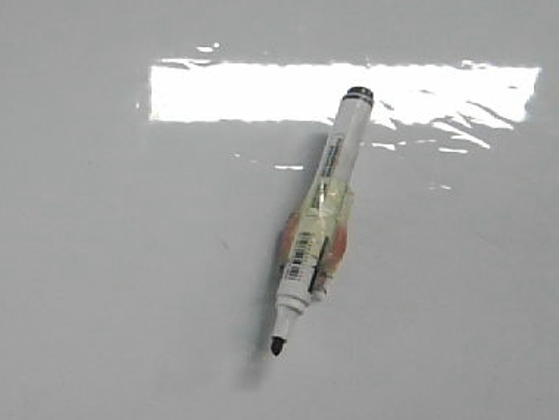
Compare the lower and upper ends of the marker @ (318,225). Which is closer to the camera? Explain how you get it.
Ends: lower (277,355); upper (362,87)
Axis, upper to lower (right, down, forward): [-0.27, 0.87, -0.42]
Result: lower
